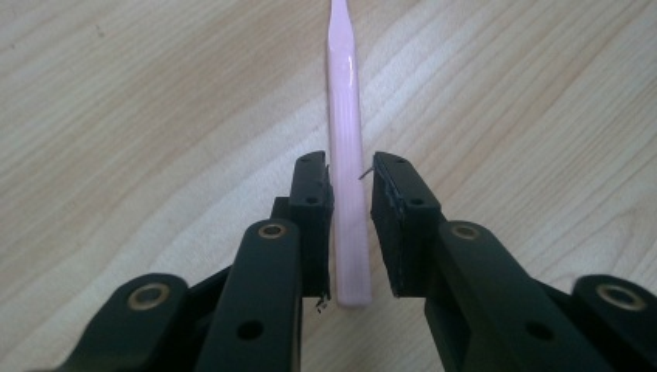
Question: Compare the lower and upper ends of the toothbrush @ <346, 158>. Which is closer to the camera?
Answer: lower

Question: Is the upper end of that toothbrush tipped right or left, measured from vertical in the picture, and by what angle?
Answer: 3 degrees left

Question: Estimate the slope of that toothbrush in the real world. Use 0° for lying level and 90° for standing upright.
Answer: 3 degrees

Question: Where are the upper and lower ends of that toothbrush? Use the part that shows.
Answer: <338, 0> and <354, 306>

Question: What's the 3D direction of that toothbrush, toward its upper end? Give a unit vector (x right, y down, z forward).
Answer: (-0.04, -0.99, 0.15)

